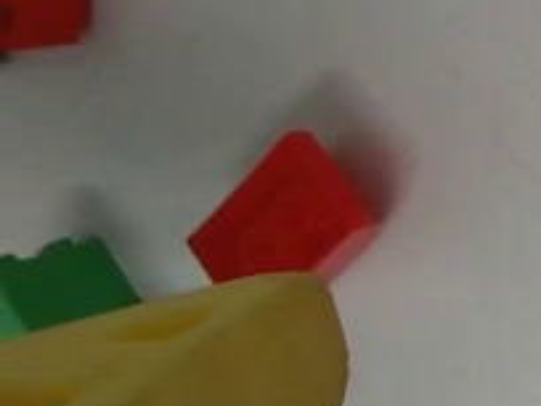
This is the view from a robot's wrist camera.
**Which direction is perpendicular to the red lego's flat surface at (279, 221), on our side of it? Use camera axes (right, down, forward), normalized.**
[-0.70, 0.23, -0.67]

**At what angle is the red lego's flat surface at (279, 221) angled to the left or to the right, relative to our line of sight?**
left by 46 degrees

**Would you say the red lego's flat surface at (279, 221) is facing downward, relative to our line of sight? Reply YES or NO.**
YES

